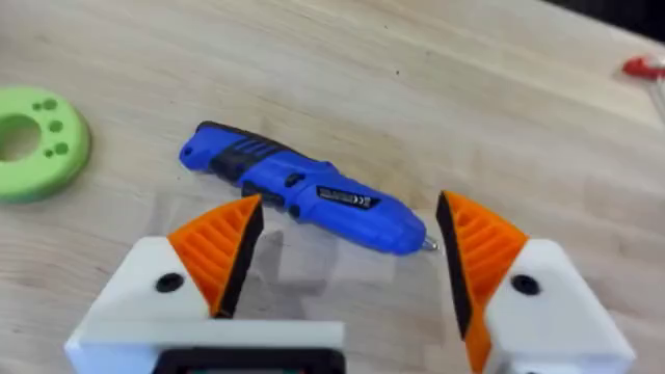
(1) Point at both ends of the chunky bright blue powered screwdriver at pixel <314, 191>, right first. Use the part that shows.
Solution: <436, 248> and <189, 133>
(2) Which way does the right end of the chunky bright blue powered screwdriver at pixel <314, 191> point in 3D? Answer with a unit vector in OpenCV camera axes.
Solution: x=0.91, y=0.42, z=-0.05
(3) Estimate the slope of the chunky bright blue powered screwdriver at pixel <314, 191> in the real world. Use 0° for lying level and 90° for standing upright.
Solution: 5°
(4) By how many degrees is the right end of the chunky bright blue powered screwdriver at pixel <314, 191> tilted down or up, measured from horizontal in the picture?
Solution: Down by 25°
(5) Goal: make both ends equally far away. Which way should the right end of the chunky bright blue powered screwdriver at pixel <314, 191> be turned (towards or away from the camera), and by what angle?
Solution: Turn it away from the camera by 6°
